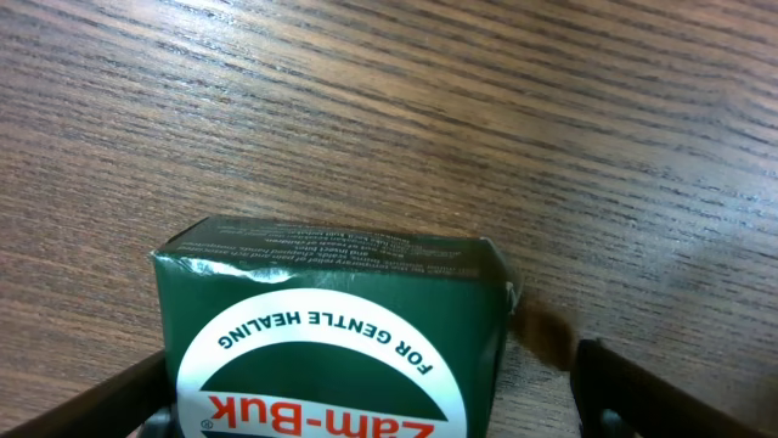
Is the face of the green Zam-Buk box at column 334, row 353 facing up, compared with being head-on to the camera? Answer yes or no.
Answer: No.
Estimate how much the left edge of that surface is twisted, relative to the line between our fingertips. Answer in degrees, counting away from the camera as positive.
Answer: 2
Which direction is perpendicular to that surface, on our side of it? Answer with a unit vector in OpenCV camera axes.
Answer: (-0.04, 0.21, -0.98)
